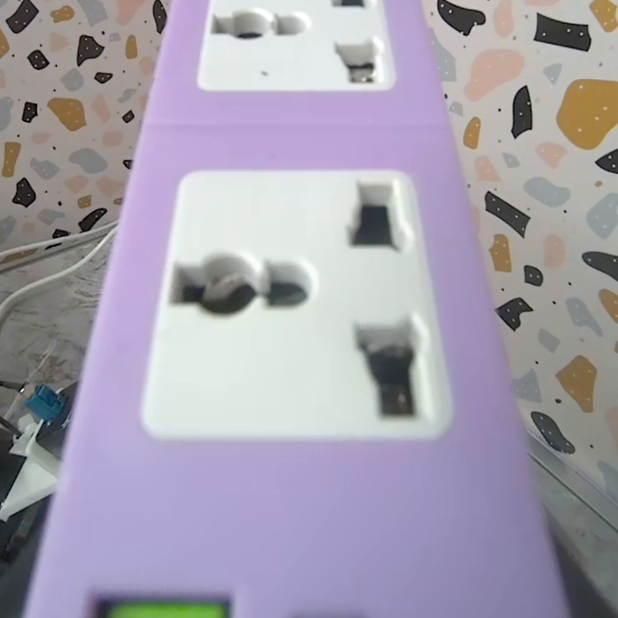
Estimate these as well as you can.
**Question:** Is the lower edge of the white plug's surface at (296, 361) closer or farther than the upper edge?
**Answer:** closer

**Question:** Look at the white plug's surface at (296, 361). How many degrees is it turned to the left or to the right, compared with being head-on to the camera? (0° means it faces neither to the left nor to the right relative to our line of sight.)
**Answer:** right by 1°

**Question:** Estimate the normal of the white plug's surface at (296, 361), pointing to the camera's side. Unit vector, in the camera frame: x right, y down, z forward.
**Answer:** [0.03, -0.41, -0.91]

